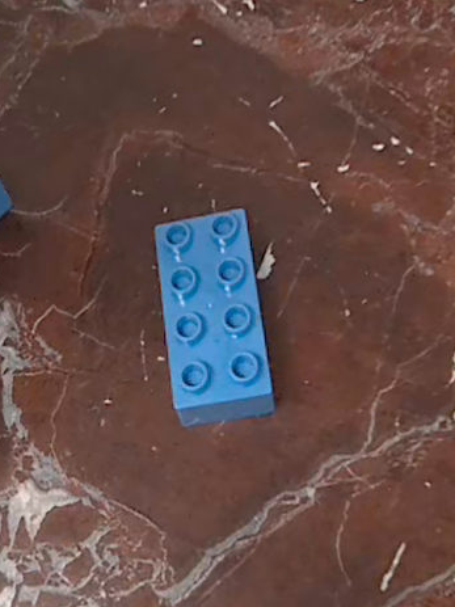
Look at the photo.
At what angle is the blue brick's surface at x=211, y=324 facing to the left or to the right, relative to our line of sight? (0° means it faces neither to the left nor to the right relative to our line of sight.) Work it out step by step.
Normal (right, down, forward): [-0.11, -0.41, -0.90]
Result: 8° to the left
